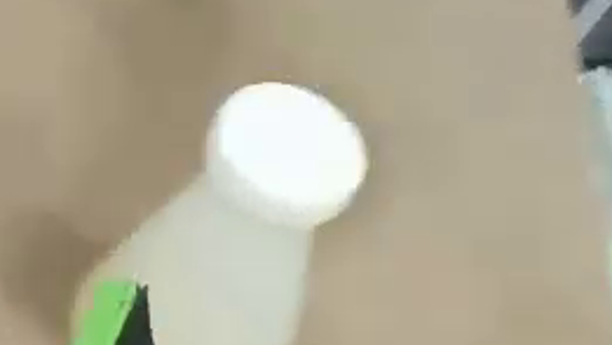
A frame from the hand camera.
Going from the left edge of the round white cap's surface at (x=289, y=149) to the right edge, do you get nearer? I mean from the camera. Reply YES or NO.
NO
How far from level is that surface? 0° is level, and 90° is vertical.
4 degrees
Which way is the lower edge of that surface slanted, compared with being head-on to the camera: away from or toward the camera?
Toward the camera
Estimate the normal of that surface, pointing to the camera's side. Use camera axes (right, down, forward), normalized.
(0.32, -0.63, -0.71)
